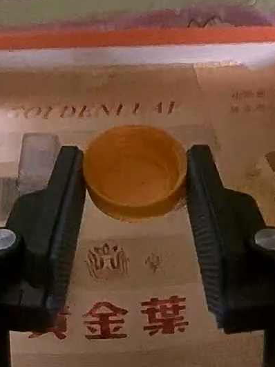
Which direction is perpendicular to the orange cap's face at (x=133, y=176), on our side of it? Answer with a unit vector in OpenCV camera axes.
(0.10, -0.46, -0.88)
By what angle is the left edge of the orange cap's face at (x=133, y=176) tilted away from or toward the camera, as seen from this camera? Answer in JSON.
{"direction": "toward", "degrees": 6}
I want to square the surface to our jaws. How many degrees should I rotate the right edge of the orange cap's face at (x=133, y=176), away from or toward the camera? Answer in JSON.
{"turn": "toward", "degrees": 5}
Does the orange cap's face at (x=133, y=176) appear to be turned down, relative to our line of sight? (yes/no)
No.
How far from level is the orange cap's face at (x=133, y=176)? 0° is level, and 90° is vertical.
7°.
